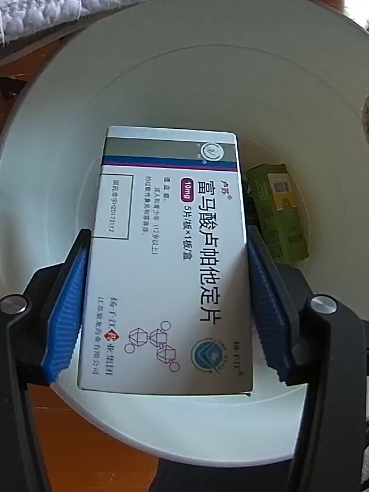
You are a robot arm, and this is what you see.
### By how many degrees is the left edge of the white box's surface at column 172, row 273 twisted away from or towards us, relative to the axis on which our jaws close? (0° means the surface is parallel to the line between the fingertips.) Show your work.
Normal (right, down, forward): x=0.13, y=-0.35, z=-0.93
Line between the fingertips: x=1.00, y=0.00, z=0.07
Result: towards by 4 degrees

